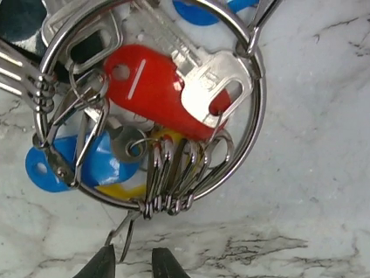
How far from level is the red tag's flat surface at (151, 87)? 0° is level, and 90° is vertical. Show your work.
Normal (right, down, forward): (0.08, 0.17, -0.98)
Up: (0.06, 0.39, -0.92)
Result: 13°
